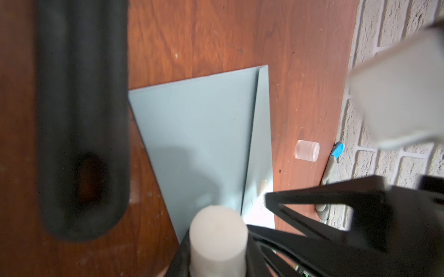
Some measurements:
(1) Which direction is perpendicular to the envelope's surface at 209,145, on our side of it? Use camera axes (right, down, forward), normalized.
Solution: x=0.72, y=0.12, z=-0.68
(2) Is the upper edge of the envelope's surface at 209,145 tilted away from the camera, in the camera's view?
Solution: No
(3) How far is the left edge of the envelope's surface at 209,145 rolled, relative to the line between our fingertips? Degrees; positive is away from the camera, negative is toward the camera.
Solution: -44
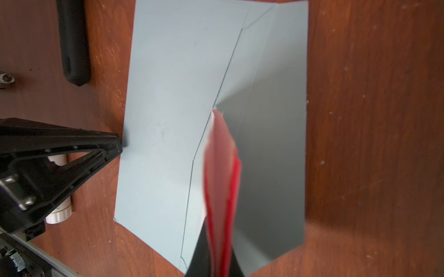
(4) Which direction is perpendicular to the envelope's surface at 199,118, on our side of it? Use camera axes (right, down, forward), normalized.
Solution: x=-0.33, y=0.18, z=-0.93
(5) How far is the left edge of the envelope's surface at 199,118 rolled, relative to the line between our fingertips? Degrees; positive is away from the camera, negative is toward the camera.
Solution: 23
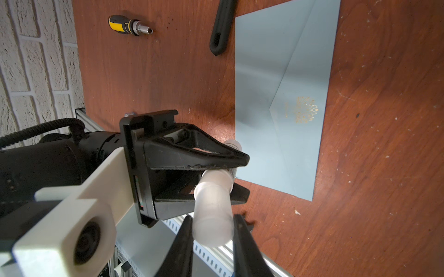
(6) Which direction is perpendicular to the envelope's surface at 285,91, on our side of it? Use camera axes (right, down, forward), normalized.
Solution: x=-0.52, y=0.24, z=-0.82
